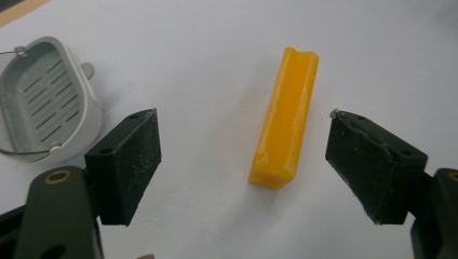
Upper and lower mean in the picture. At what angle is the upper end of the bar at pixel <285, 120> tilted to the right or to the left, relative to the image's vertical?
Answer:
16° right.
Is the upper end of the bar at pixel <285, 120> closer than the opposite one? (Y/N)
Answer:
N
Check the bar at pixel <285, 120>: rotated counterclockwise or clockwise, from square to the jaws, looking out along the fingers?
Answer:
CW.
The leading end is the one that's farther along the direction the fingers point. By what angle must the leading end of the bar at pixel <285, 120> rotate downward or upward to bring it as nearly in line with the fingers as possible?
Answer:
Turn it 51° down.
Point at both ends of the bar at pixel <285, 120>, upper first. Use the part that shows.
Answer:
<304, 49> and <266, 187>
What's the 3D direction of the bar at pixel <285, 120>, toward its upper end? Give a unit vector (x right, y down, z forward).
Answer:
x=0.32, y=-0.88, z=0.34
